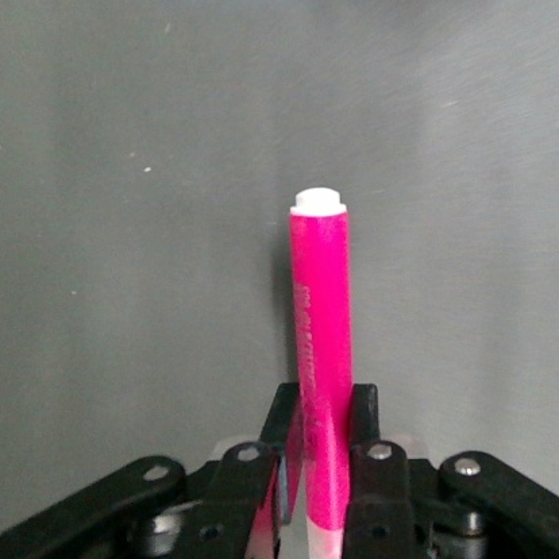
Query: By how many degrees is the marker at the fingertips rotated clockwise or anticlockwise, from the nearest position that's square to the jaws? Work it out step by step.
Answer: Ends: lower (329, 558); upper (318, 188)
Axis, upper to lower (right, down, forward): [0.04, 0.97, 0.23]
Fingers: [0.16, -0.16, 0.97]
Result: 0°.
